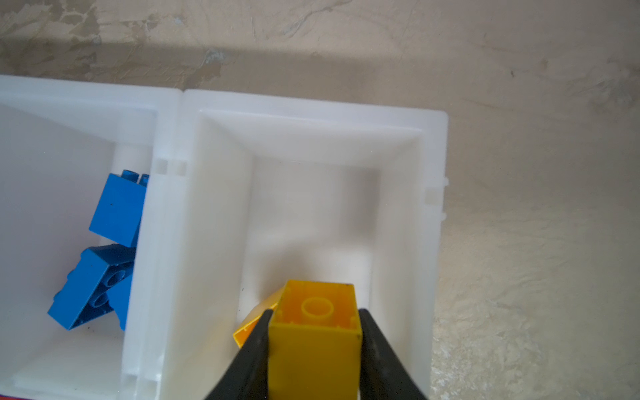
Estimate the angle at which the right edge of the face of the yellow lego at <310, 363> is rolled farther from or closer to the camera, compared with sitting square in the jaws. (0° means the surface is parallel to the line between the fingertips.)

3 degrees closer to the camera.

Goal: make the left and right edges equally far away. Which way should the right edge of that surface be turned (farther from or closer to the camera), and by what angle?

Turn it 5 degrees farther from the camera.

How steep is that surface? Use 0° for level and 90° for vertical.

9 degrees.

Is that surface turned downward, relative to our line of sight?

Yes.

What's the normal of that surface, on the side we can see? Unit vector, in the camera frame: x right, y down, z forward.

[-0.03, 0.08, -1.00]

